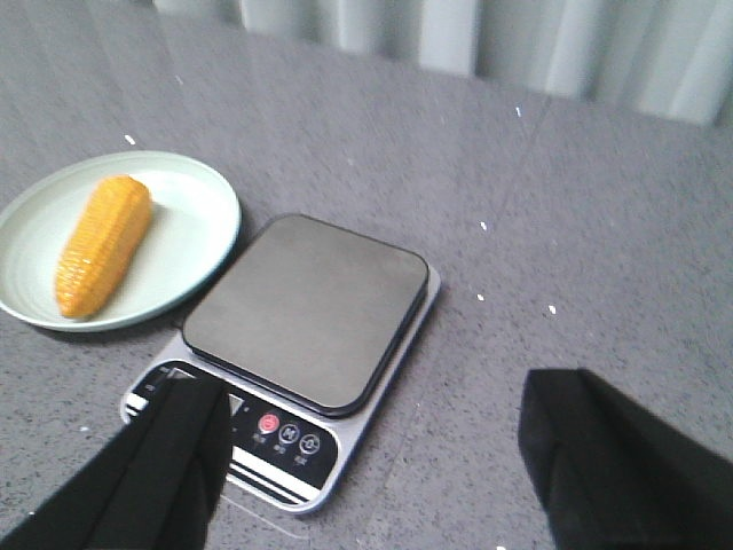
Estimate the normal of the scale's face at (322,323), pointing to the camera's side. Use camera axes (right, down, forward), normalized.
x=-0.02, y=-0.64, z=-0.77
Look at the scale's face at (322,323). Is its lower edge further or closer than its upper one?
Closer
